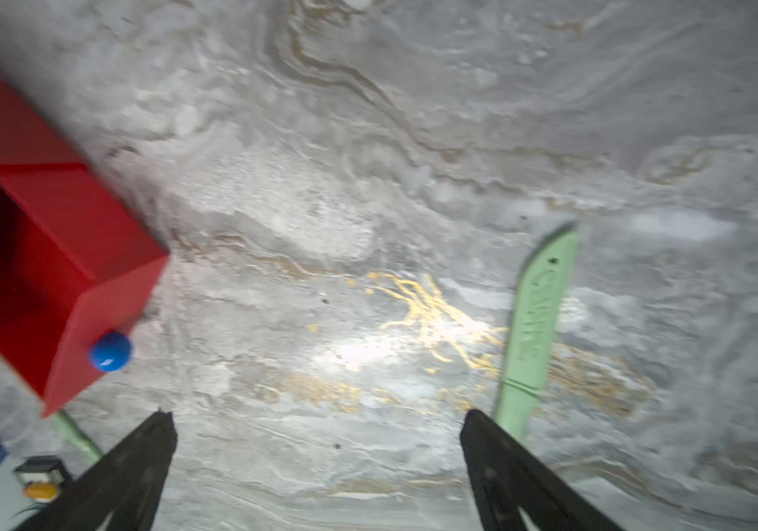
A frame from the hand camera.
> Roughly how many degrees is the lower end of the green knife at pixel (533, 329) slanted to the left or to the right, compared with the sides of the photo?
13° to the left
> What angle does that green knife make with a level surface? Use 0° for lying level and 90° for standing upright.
4°
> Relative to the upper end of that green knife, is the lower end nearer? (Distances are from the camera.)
nope
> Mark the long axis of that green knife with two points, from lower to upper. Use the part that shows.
(508, 437) and (559, 223)
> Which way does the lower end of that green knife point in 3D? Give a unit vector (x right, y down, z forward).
x=-0.09, y=0.96, z=0.27
